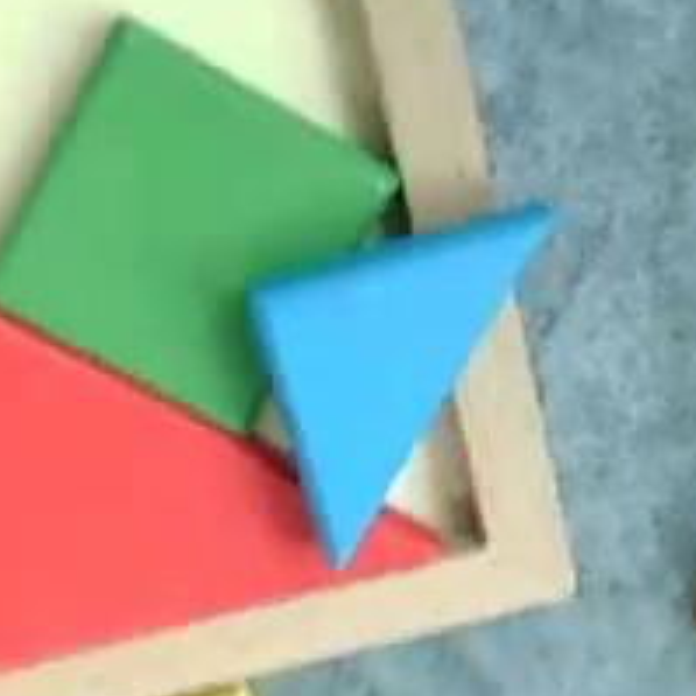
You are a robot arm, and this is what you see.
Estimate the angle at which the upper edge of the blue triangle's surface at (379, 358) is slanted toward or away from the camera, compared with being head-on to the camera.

toward by 17 degrees

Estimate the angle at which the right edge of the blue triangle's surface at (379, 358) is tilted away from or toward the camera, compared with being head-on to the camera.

away by 15 degrees

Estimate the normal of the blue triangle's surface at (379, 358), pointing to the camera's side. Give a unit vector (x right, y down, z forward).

[0.23, 0.27, -0.94]

